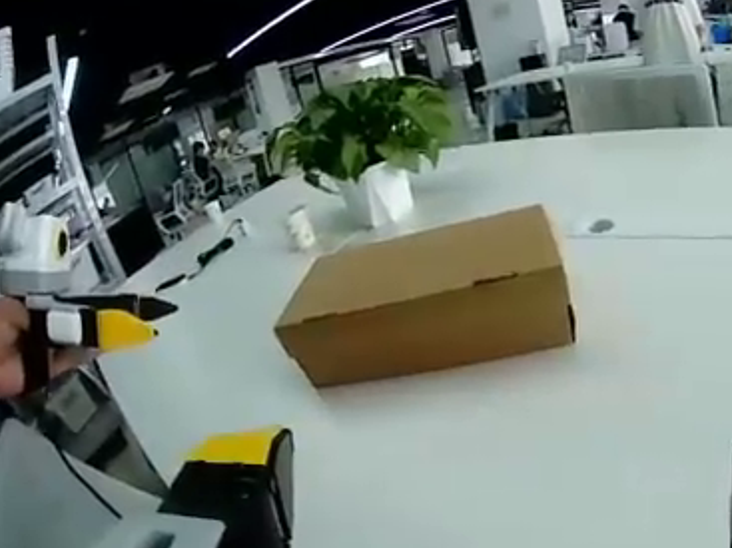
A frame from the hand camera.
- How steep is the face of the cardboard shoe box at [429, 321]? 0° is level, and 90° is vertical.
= 88 deg.
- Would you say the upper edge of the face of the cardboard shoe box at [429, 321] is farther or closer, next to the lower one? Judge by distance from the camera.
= Closer.
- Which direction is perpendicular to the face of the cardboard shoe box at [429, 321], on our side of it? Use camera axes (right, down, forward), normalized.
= x=-0.23, y=0.51, z=-0.83
